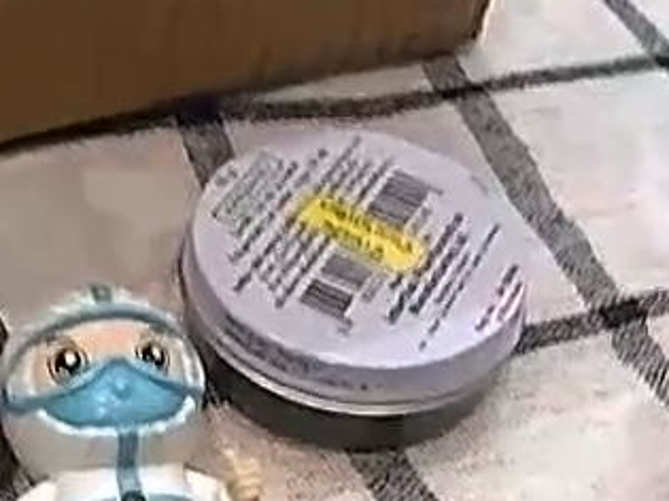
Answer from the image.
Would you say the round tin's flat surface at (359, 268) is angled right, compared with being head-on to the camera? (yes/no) yes
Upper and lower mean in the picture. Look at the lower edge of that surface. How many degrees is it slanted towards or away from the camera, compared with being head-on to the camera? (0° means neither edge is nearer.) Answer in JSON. {"direction": "towards", "degrees": 45}
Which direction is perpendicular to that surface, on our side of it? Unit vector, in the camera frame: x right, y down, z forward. (0.13, -0.71, -0.69)
